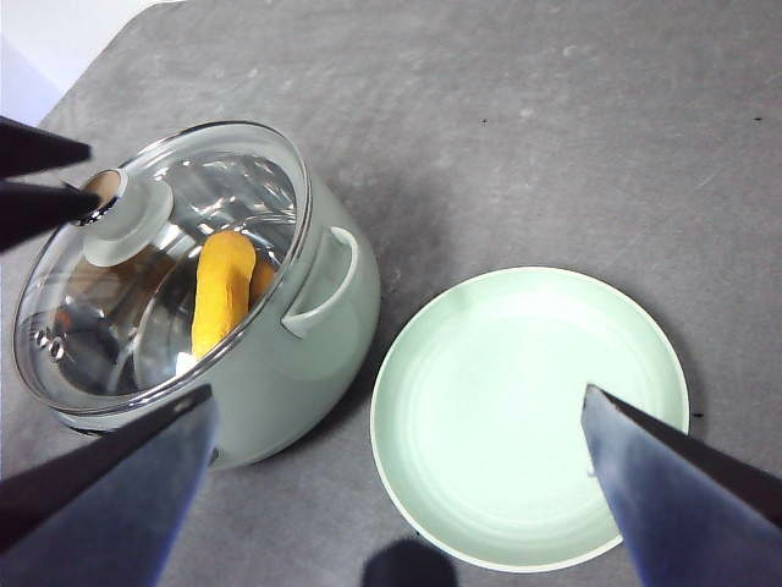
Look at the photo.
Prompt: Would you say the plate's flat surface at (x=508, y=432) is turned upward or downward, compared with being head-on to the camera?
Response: up

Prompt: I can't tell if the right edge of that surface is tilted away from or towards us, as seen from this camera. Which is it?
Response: towards

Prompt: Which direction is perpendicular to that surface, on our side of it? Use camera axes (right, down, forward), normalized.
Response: x=-0.38, y=-0.49, z=-0.79

